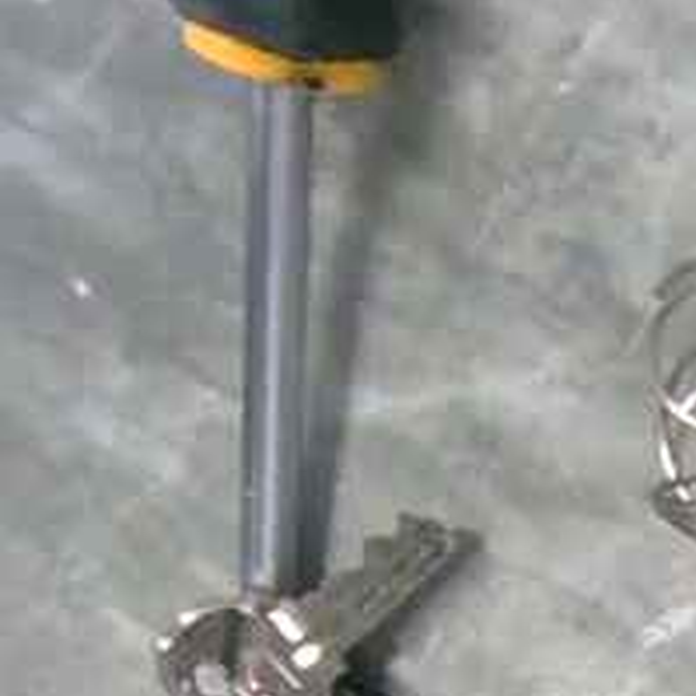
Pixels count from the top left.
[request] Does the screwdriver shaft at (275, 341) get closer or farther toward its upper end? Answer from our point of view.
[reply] Closer
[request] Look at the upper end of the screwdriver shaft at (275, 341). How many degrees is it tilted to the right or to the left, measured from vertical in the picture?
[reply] Right by 1 degree
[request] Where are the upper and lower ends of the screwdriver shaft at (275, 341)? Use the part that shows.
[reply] (280, 80) and (270, 590)
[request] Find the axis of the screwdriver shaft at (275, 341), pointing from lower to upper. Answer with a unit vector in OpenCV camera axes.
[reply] [0.09, -0.90, -0.44]
